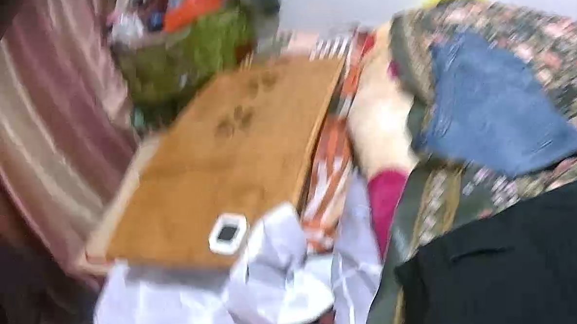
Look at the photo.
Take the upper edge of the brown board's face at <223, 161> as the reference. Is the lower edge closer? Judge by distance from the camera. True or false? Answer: true
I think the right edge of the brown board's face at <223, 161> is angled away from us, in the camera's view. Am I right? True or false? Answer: false
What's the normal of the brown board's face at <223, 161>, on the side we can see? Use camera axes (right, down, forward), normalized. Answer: x=-0.26, y=-0.72, z=-0.64
